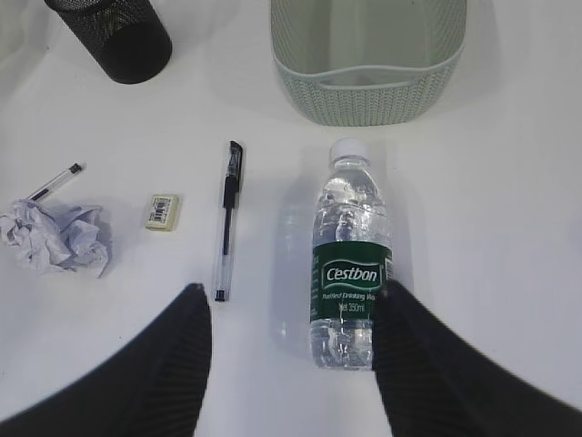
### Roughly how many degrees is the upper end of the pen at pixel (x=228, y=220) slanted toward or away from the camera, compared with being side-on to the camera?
15 degrees away

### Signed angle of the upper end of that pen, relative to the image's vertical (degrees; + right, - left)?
5

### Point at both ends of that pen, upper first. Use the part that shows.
(x=235, y=141) and (x=221, y=301)

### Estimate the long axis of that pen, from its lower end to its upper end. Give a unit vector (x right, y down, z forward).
(0.04, -0.96, 0.27)

